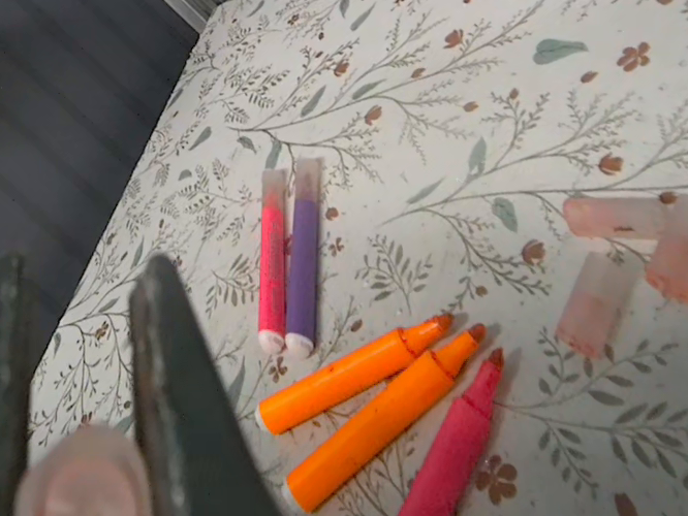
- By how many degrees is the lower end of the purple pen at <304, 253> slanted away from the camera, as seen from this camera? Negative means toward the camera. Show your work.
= Ends: lower <299, 358>; upper <309, 157>
Axis, upper to lower (right, down, forward): [-0.05, 0.77, -0.63]
Result: -40
